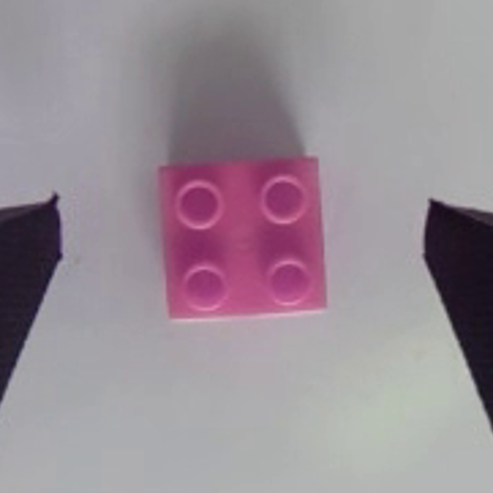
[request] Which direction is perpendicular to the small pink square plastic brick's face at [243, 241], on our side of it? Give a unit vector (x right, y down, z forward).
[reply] x=0.01, y=0.13, z=-0.99
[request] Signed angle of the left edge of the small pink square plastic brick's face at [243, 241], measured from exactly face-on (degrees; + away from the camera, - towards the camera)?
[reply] -1
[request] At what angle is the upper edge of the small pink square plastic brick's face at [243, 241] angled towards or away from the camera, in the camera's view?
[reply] towards by 7°
